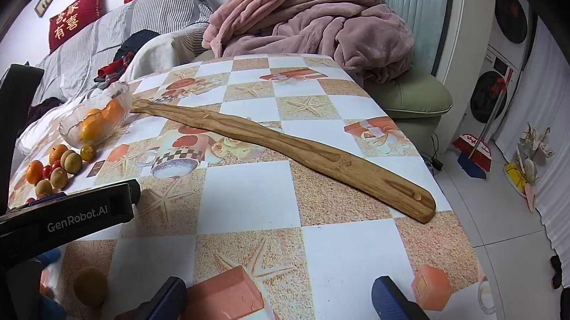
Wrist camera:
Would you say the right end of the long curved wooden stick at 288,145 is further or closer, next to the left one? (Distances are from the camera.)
closer

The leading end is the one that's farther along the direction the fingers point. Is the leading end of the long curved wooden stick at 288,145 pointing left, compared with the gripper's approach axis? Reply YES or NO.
YES

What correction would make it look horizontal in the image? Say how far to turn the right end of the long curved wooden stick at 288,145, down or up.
turn it up by 20 degrees

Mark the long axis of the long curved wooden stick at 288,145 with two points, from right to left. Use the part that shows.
435,211 and 132,104

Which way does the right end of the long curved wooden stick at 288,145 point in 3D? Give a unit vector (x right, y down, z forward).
(0.85, 0.34, -0.39)

